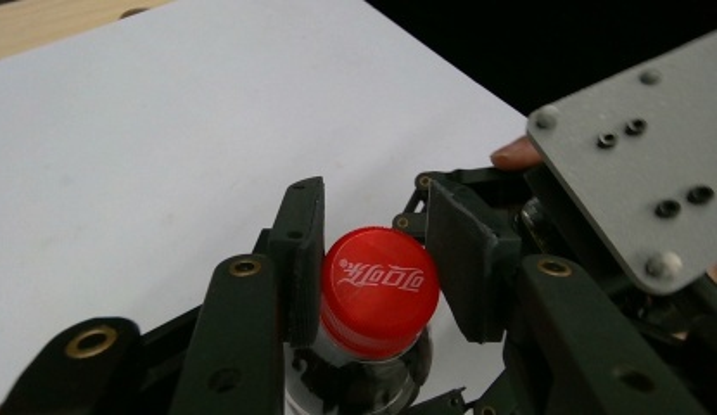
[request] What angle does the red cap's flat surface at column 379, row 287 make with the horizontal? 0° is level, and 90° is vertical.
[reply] 7 deg
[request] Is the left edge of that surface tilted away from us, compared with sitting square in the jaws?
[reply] no
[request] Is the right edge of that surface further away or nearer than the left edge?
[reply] further away
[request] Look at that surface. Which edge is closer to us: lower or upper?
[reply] the lower edge
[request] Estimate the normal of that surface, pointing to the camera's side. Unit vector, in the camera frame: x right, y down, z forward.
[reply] [0.16, -0.51, -0.84]
